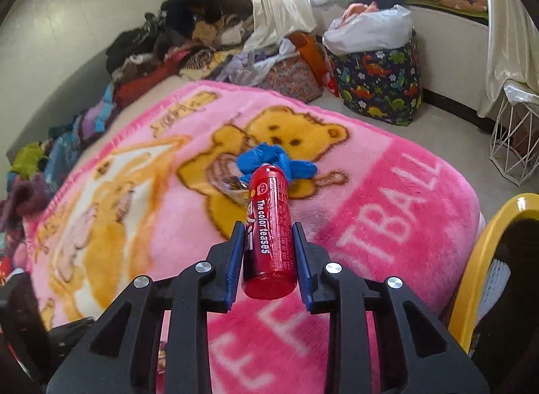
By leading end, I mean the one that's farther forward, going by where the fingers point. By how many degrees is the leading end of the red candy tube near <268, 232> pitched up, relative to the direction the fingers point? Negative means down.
25
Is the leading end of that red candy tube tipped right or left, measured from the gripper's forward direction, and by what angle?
Left by 2 deg
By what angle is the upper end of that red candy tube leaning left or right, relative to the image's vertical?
Left by 2 deg
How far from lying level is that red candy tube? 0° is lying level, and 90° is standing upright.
7 deg
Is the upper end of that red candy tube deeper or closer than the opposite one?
Deeper
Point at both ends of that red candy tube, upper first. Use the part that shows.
<265, 165> and <271, 299>
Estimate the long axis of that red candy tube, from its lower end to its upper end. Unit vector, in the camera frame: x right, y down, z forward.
x=-0.04, y=-0.71, z=0.70
